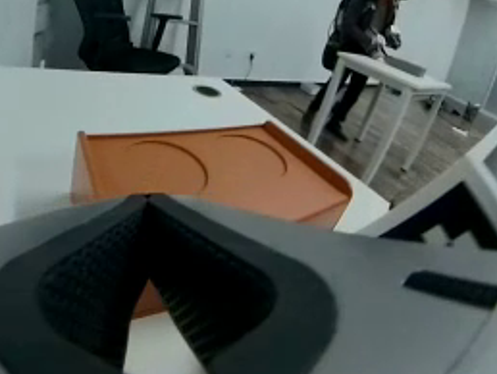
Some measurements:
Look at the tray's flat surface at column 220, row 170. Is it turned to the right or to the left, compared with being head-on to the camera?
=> Right
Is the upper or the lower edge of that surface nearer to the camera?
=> Lower
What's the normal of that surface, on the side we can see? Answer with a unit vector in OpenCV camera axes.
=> [0.33, -0.74, -0.59]
